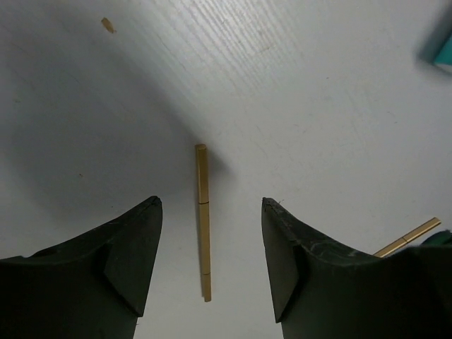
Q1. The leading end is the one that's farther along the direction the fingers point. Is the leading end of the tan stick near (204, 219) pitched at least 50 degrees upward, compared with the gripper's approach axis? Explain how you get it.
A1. Ends: upper (201, 144); lower (207, 301)
Axis, lower to upper (right, down, forward): (0.02, -0.84, -0.54)
Fingers: (0.00, -0.77, 0.64)
Result: yes

